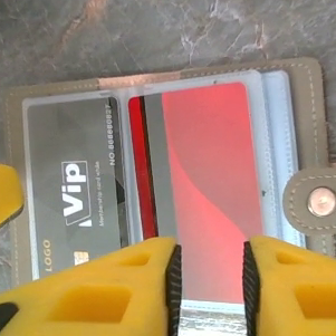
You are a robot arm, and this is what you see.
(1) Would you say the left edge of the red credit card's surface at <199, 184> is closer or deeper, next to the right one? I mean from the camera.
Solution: Deeper.
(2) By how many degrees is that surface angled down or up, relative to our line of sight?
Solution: Down by 13°.
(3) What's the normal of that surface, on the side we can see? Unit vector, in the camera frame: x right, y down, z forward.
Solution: (-0.48, 0.16, -0.86)
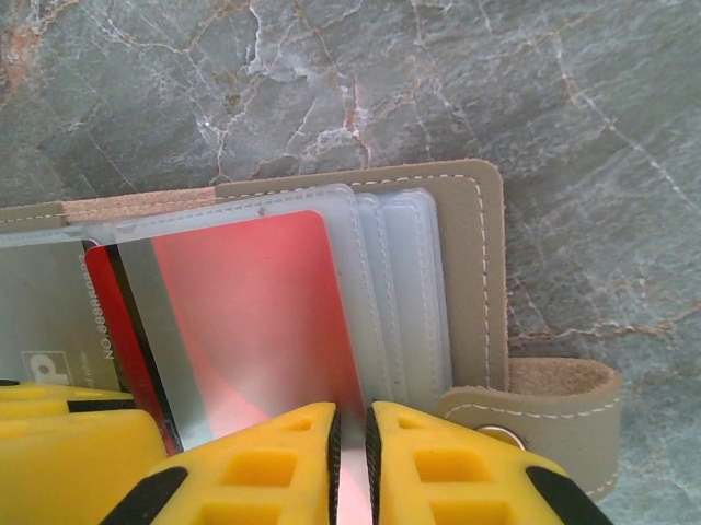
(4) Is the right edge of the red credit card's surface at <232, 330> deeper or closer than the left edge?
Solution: Closer.
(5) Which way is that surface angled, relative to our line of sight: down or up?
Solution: Down.
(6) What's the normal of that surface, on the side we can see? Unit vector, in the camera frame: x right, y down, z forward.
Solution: (-0.21, 0.27, -0.94)
